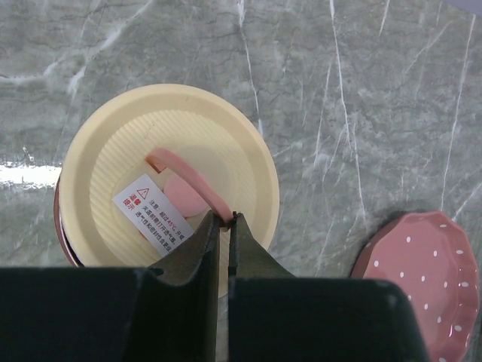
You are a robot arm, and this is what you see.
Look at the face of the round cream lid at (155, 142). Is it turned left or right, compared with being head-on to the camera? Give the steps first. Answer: Normal (right, down, forward): x=0.43, y=0.04, z=-0.90
Result: Right.
